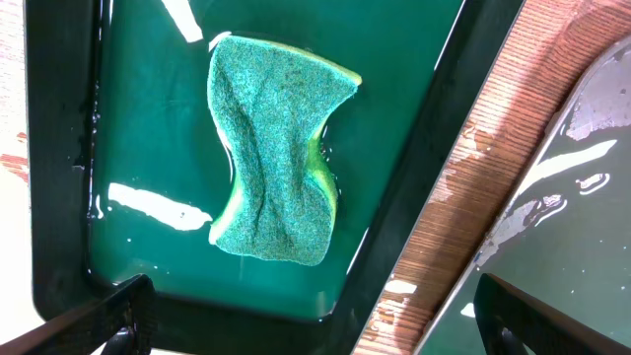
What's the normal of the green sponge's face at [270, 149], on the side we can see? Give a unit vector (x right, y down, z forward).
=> [0.04, 0.38, -0.93]
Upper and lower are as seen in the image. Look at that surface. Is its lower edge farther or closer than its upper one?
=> farther
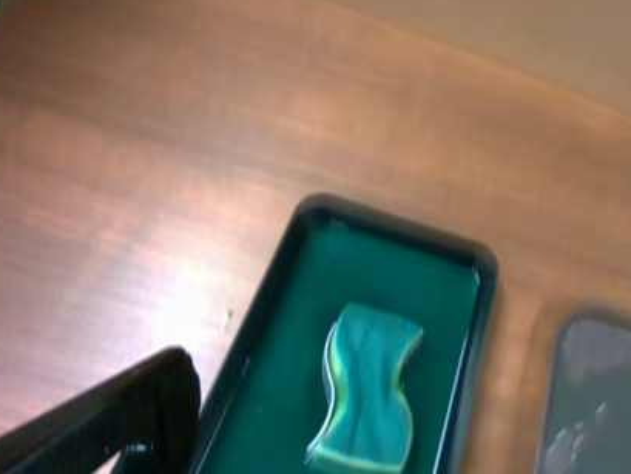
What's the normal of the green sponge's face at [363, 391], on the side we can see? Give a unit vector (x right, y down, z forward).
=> [-0.05, -0.41, -0.91]
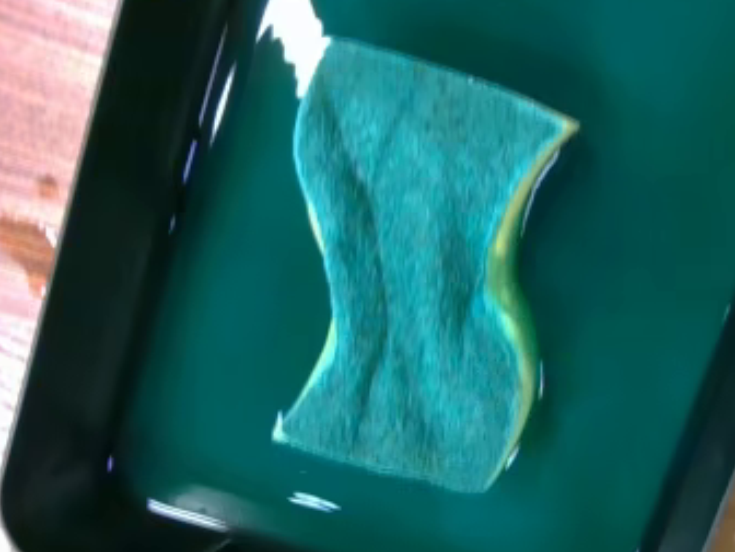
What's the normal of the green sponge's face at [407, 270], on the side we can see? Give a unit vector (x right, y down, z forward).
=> [-0.27, 0.09, -0.96]
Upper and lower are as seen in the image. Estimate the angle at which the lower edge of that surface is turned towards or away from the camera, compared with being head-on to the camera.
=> away by 5 degrees
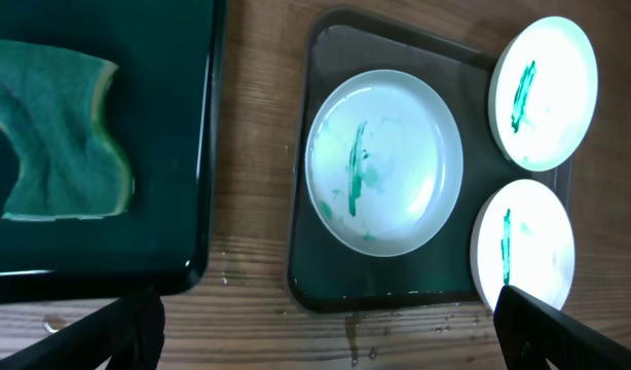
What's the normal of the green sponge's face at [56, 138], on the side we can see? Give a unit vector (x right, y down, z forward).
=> [0.37, 0.05, -0.93]
